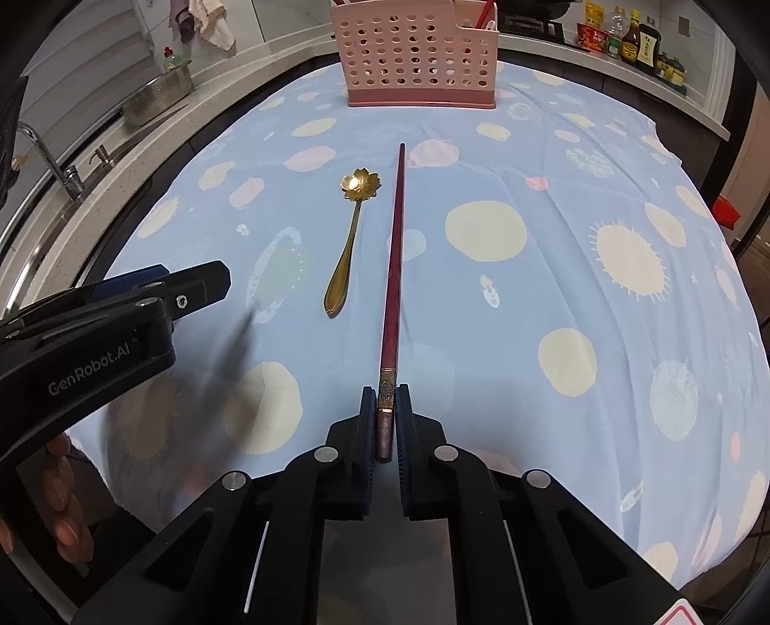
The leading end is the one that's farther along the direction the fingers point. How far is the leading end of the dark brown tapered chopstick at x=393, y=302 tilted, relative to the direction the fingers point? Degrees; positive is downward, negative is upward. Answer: -46
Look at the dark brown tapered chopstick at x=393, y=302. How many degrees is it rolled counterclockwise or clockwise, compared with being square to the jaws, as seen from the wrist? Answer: clockwise by 5°
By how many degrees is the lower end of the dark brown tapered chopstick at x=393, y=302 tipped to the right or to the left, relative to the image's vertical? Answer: to the left by 4°
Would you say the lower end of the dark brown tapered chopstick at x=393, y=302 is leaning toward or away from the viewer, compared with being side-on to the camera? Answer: toward the viewer
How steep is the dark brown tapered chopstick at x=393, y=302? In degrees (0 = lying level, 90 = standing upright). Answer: 1°
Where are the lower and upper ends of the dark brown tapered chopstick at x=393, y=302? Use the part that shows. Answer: x=382, y=462 and x=402, y=143
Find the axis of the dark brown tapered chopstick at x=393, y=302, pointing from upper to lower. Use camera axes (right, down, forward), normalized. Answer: x=-0.07, y=0.86, z=-0.51
